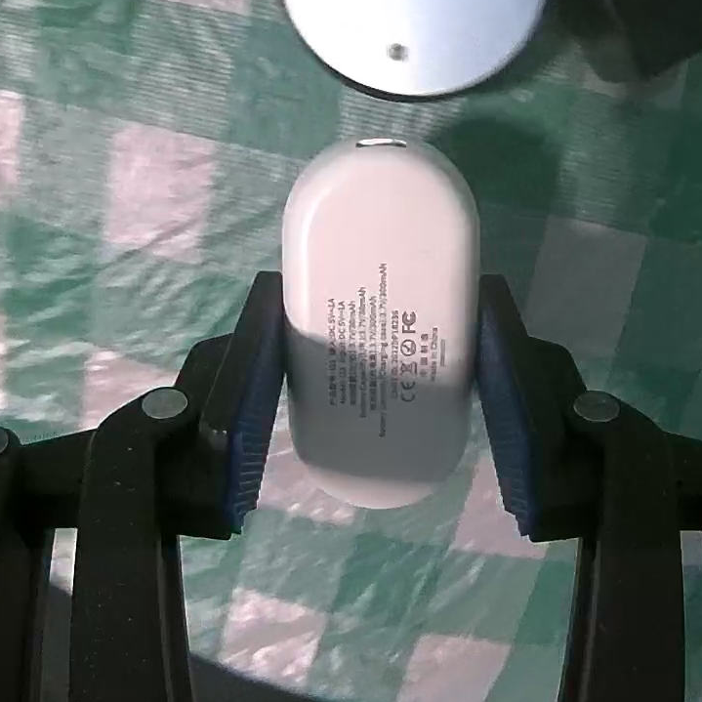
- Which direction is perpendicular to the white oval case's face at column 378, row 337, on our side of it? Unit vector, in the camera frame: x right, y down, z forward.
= (-0.12, 0.48, -0.87)
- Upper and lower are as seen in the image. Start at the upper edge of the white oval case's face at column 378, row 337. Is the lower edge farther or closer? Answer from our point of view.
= Farther
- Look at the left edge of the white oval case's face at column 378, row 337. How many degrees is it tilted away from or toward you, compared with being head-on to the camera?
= Away by 5 degrees
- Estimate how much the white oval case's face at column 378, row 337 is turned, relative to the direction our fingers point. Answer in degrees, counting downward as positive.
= -6
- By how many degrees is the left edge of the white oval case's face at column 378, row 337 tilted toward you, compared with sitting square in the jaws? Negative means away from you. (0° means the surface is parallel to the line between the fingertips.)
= -4
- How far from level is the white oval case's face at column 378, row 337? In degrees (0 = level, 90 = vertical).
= 6 degrees
